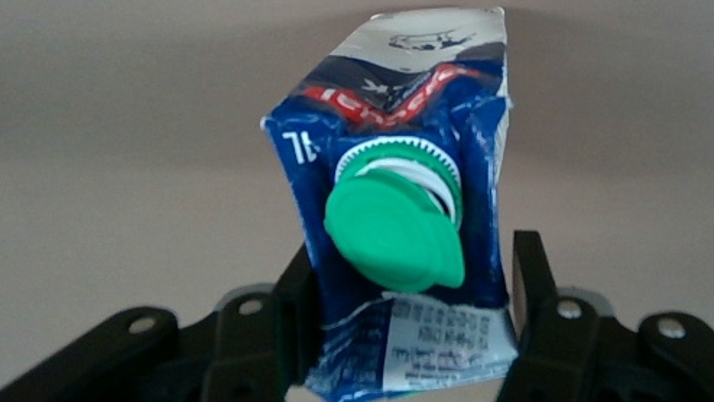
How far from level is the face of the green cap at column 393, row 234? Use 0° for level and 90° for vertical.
12 degrees

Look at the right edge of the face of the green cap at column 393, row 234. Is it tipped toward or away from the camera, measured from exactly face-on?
Toward

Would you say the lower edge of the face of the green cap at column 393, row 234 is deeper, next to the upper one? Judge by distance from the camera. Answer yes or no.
Yes

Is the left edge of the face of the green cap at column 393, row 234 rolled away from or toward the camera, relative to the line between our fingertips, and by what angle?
Away by 9 degrees

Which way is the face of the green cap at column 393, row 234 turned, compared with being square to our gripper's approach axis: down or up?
Down

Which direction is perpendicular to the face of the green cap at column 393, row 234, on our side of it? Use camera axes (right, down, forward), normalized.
x=-0.31, y=0.57, z=-0.76

